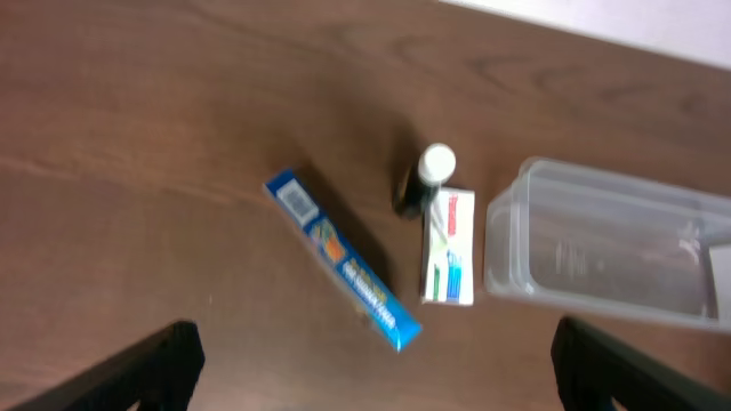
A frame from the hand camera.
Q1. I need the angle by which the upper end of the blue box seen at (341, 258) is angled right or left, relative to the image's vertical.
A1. 38° left

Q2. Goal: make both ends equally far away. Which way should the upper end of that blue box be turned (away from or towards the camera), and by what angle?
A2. turn it 4° towards the camera

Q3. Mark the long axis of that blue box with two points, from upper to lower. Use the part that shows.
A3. (276, 175) and (407, 344)

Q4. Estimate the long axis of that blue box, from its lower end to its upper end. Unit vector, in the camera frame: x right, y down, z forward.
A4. x=-0.62, y=-0.77, z=0.14

